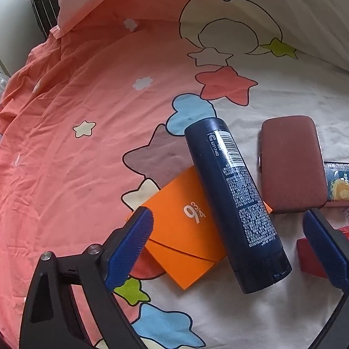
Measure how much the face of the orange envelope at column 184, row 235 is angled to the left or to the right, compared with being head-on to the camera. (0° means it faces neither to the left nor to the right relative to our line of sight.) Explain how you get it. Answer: Normal (right, down, forward): (-0.16, -0.35, -0.92)
Result: 7 deg left
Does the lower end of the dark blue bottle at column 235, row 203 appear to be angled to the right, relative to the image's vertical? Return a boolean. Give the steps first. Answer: Ends: lower column 270, row 285; upper column 202, row 119
Result: true
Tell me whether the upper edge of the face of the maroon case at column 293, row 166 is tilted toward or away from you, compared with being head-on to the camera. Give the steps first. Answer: Normal (right, down, forward): (-0.49, -0.42, -0.76)
Result: away
